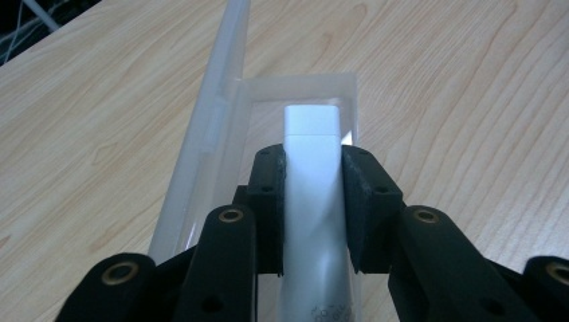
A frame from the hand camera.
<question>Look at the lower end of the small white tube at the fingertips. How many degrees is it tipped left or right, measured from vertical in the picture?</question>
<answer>3 deg right</answer>
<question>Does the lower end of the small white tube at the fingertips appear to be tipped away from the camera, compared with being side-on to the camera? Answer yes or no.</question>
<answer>No</answer>
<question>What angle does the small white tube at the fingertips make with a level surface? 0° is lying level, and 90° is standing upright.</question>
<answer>9 deg</answer>
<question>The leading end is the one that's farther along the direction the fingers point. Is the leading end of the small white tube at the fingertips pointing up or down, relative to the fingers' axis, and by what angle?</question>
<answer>52 deg up</answer>
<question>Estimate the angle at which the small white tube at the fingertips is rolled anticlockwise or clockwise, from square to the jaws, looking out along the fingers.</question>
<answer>1 deg anticlockwise</answer>
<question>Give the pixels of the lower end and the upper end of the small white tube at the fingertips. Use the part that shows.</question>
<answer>(319, 321) and (309, 105)</answer>
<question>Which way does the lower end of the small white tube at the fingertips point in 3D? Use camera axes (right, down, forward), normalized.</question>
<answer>[0.01, 0.94, -0.34]</answer>
